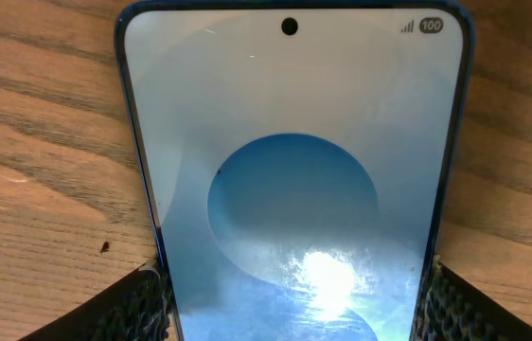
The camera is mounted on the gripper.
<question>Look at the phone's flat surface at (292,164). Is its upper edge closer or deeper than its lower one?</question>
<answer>closer</answer>
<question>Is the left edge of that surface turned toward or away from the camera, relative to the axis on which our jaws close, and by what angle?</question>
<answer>away by 1 deg</answer>
